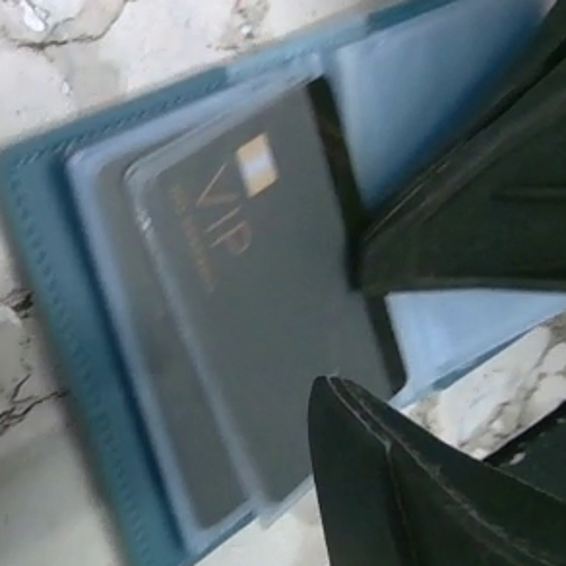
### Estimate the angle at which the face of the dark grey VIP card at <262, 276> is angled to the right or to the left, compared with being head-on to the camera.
to the right by 40°

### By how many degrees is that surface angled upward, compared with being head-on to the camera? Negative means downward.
-7

